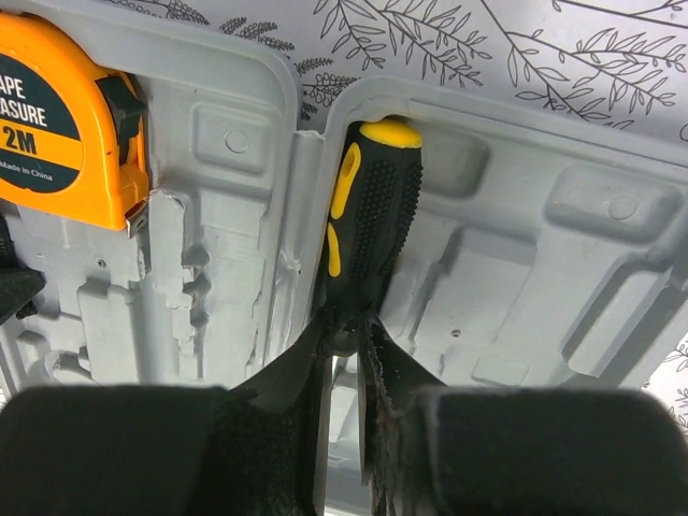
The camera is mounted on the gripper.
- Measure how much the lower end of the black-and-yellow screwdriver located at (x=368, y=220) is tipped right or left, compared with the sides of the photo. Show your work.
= Ends: lower (x=347, y=317); upper (x=391, y=119)
Result: 12 degrees left
